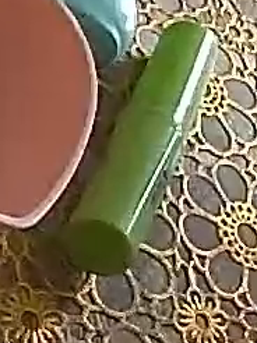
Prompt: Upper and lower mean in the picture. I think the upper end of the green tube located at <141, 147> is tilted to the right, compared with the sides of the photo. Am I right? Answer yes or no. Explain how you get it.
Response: Ends: upper <192, 18>; lower <84, 274>
Result: yes

